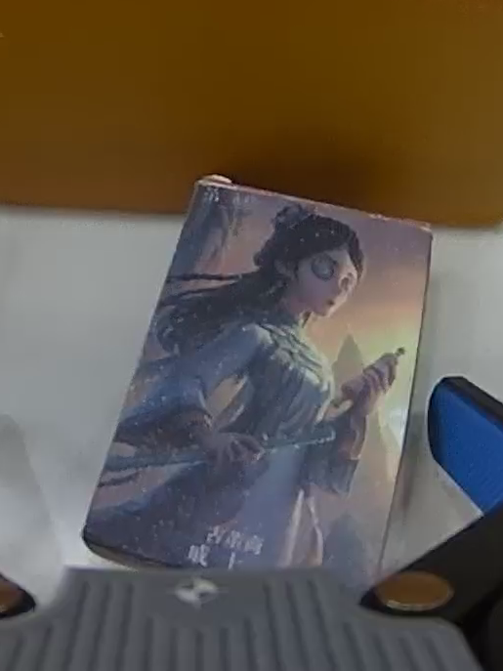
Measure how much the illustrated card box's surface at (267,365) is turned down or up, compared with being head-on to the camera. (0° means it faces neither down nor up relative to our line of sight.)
Up by 23°

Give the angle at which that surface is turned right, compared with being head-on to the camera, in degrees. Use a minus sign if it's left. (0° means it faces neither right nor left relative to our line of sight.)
3

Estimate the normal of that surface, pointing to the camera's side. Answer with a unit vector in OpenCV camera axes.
(0.02, -0.44, -0.90)

